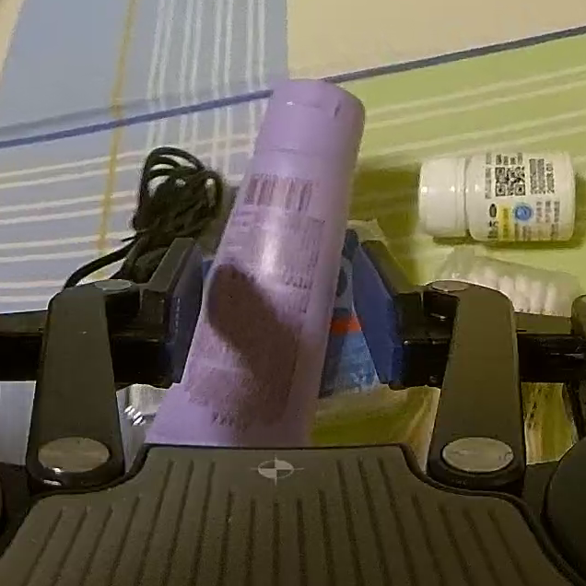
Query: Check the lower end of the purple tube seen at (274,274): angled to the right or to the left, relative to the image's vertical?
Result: left
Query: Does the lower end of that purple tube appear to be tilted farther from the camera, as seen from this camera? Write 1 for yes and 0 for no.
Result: 0
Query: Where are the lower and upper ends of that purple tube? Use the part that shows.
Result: (223,464) and (323,81)
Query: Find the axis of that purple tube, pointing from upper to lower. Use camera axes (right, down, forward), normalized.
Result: x=-0.23, y=0.95, z=-0.20
